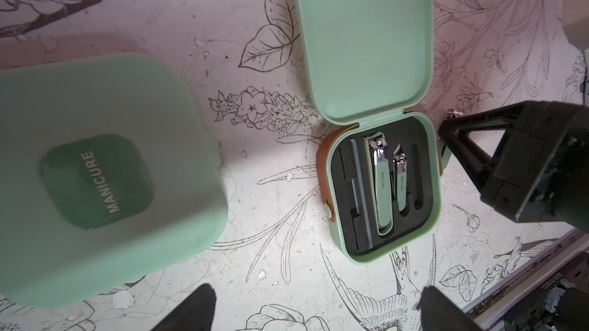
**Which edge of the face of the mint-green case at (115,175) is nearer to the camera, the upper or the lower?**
Upper.

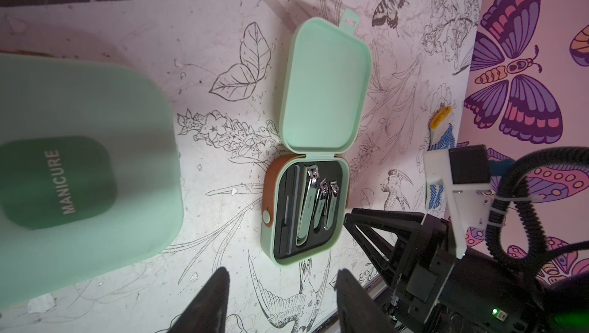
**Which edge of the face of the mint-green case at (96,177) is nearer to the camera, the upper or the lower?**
Upper.

